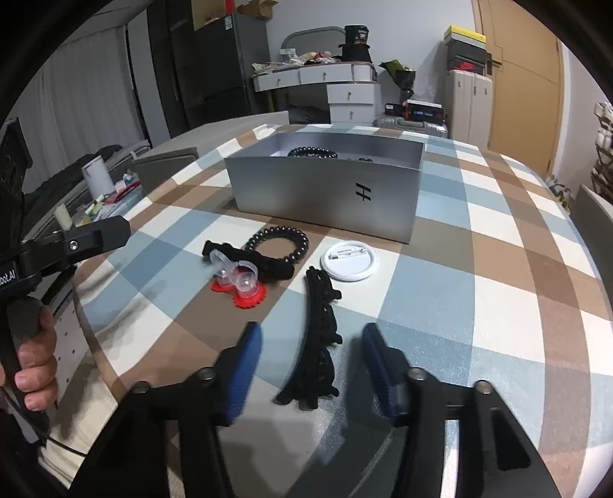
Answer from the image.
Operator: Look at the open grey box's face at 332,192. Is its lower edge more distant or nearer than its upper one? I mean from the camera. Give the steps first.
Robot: Normal (right, down, forward): (-0.45, 0.60, -0.66)
Result: More distant.
